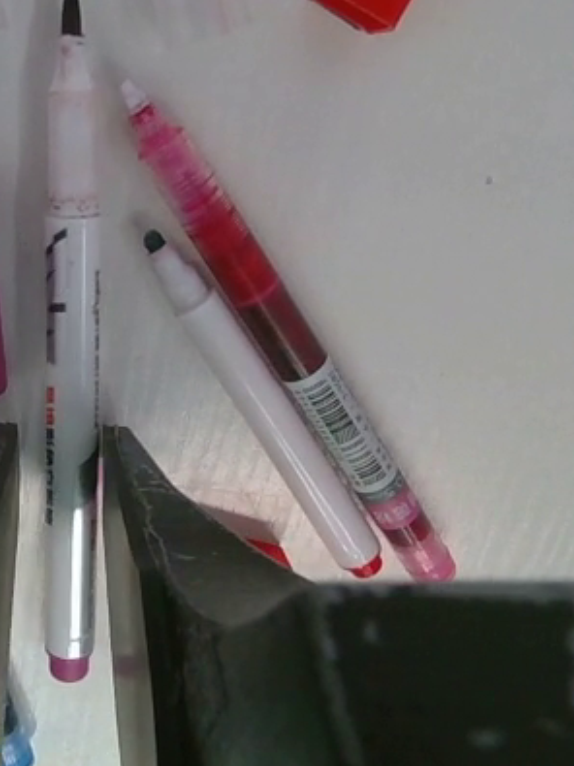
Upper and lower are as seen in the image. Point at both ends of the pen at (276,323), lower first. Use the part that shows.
(439,583) and (123,83)
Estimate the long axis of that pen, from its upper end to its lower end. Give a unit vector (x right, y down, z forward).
[0.48, 0.77, 0.42]
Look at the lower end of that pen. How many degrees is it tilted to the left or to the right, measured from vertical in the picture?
Right by 32°
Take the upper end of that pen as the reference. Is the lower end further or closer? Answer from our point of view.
Further
